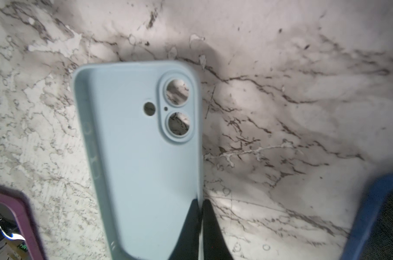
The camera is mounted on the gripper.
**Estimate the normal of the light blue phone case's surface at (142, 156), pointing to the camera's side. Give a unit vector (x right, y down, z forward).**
[-0.25, 0.31, -0.92]

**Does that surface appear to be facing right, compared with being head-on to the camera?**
no

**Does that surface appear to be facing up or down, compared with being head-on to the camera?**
down

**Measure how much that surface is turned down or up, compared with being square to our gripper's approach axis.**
10° up

